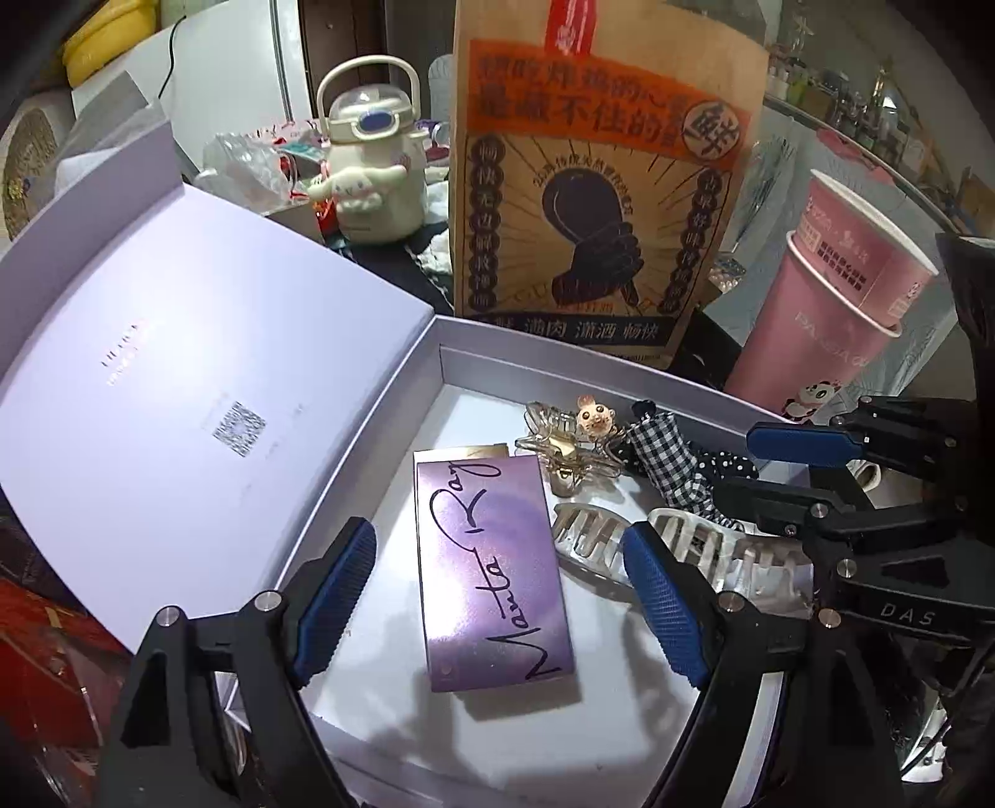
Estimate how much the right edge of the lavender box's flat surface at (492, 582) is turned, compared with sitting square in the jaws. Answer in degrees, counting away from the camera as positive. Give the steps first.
Normal (right, down, forward): [0.11, -0.58, -0.81]
Line between the fingertips: [1.00, 0.01, 0.02]
Result: 5
